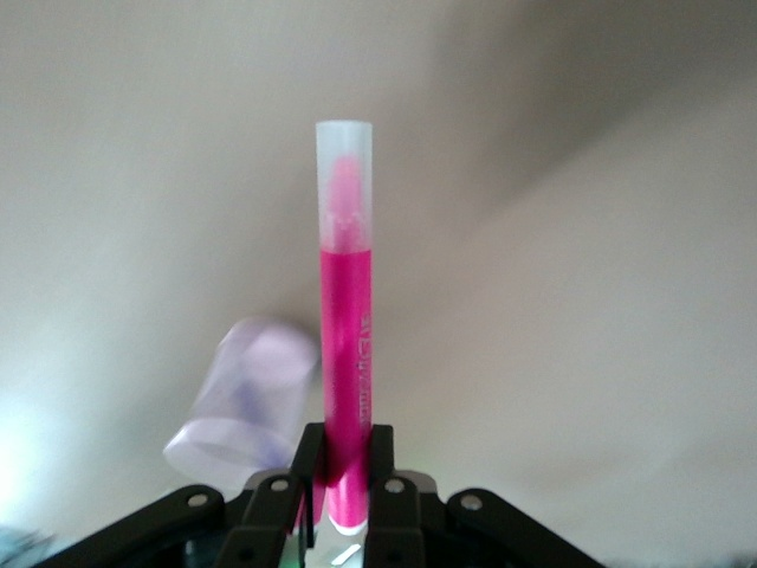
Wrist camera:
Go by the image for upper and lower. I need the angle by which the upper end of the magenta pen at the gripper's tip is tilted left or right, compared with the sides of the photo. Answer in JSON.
{"direction": "left", "degrees": 1}

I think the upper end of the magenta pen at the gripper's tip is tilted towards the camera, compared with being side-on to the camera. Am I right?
Yes

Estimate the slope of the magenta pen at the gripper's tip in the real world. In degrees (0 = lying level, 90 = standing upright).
30 degrees

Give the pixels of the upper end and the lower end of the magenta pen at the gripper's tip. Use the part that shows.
(x=344, y=121) and (x=350, y=534)

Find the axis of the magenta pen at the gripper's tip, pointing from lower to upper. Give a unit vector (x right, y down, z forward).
x=0.01, y=-0.97, z=-0.26

